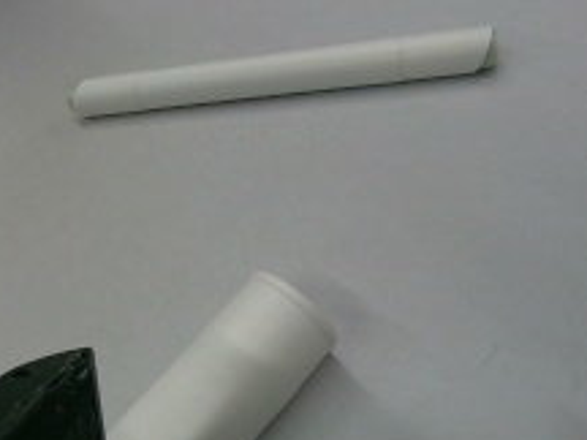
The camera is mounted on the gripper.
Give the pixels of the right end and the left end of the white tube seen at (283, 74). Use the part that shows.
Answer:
(493, 49) and (70, 101)
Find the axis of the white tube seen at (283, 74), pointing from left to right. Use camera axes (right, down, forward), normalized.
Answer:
(0.95, -0.06, -0.29)
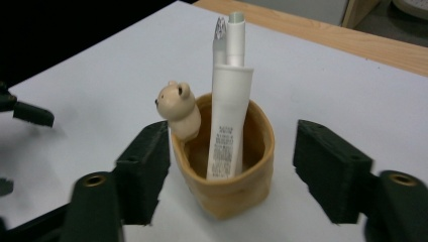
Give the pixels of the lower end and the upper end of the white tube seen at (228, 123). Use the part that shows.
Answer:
(224, 181) and (232, 65)
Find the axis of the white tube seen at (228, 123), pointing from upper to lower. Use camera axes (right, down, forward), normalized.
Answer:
(-0.06, 0.98, 0.18)
